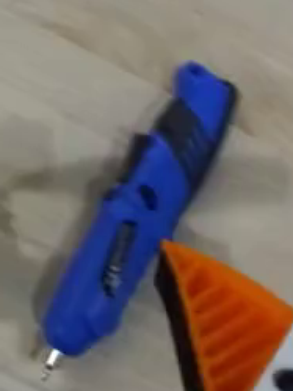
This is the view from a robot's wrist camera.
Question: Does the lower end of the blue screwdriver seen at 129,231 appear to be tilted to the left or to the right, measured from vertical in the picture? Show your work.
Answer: Ends: lower 40,377; upper 224,77
Result: left

